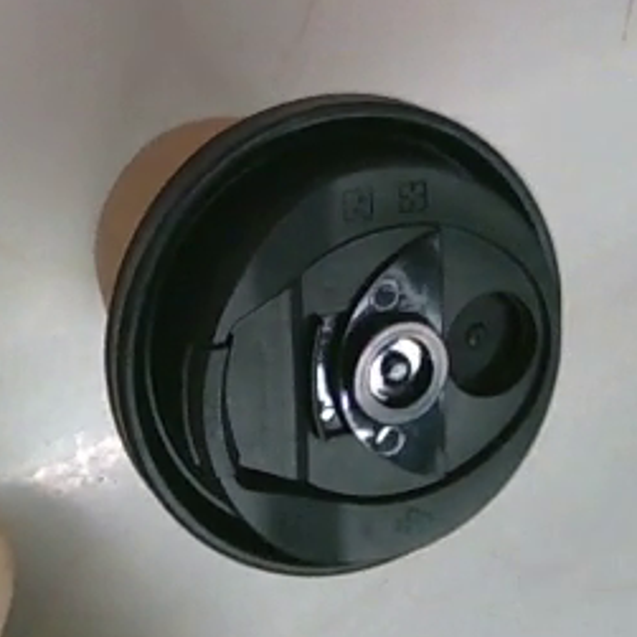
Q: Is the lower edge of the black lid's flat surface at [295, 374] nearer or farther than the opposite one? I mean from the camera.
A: Farther.
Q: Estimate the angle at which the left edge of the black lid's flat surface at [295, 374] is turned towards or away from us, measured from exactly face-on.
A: 25 deg towards.
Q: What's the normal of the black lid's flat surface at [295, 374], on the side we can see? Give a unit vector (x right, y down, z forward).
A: x=0.43, y=0.27, z=-0.86
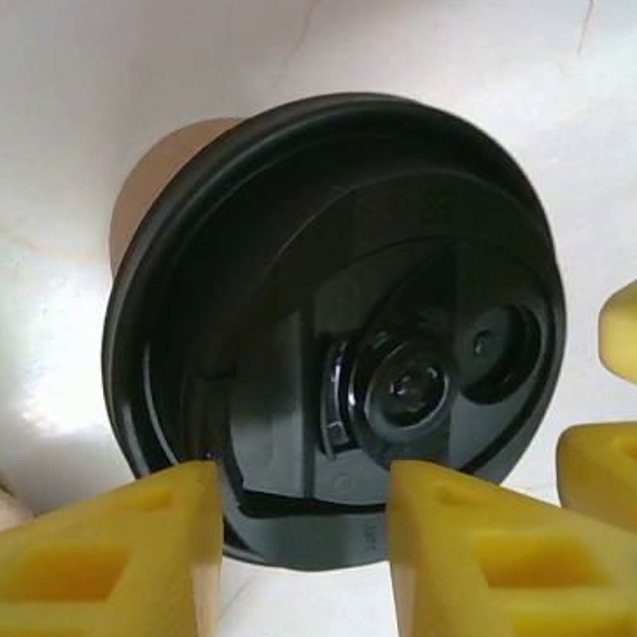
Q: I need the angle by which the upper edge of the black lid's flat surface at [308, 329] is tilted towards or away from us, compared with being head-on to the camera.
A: 23 deg towards.
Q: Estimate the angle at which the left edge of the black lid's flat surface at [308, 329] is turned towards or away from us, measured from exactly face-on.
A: 28 deg towards.
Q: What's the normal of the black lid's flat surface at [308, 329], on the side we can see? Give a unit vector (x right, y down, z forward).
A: x=0.45, y=0.34, z=-0.82
